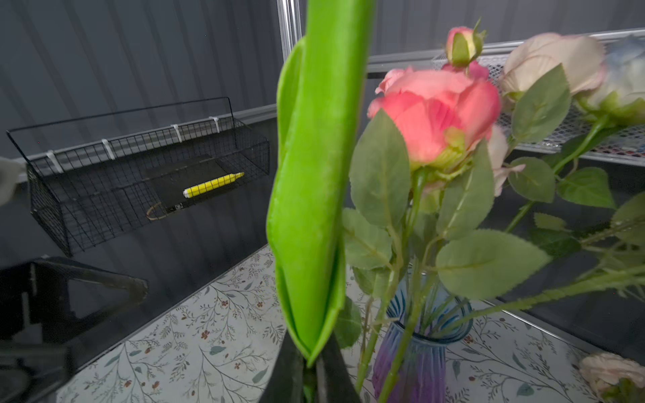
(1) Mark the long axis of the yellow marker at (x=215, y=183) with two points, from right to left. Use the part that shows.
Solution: (x=244, y=173) and (x=183, y=195)
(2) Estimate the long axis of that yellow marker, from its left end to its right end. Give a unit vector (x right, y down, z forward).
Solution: x=0.68, y=-0.37, z=0.63
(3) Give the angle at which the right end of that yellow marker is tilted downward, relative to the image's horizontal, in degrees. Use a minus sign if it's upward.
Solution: -20
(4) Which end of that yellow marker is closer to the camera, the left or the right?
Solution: Left.
